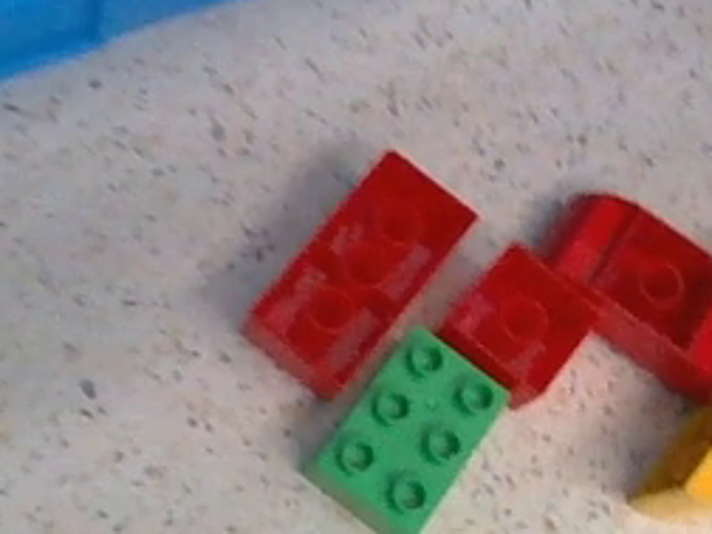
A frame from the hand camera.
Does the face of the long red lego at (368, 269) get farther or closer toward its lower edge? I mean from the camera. closer
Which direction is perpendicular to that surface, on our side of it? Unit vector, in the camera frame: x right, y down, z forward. (0.17, -0.24, -0.96)
